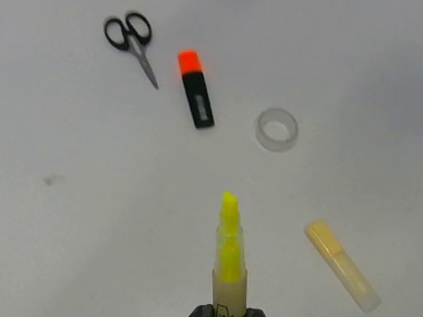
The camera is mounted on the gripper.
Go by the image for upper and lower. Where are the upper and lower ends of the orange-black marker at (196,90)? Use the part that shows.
(187,50) and (204,127)

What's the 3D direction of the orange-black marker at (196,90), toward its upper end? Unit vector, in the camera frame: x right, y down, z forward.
[-0.20, -0.88, 0.44]

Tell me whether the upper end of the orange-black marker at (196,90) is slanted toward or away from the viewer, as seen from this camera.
Away from the viewer.

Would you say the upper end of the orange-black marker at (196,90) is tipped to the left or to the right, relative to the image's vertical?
To the left.

